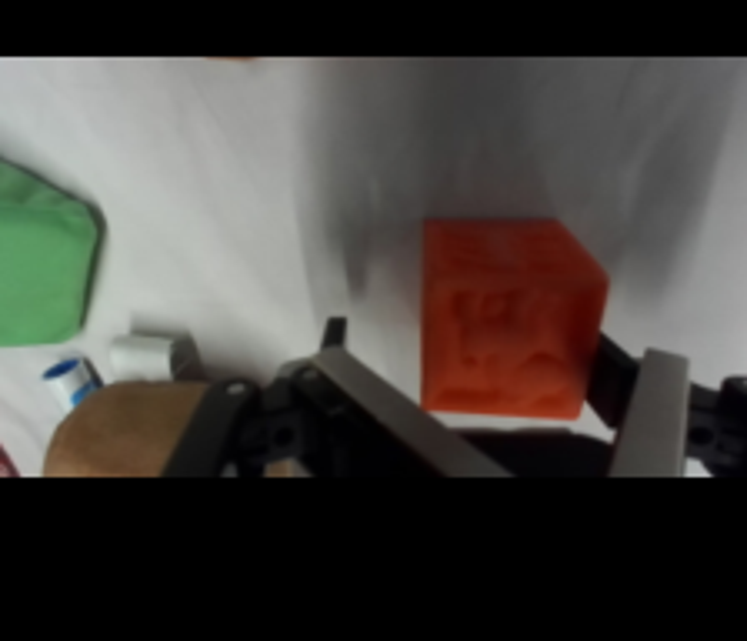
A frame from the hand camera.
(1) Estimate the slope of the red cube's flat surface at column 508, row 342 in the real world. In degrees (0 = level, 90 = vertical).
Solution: 5 degrees
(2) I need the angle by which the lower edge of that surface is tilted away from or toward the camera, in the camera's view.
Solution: away by 29 degrees
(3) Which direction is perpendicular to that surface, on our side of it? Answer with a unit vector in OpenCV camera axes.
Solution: x=-0.08, y=0.43, z=-0.90
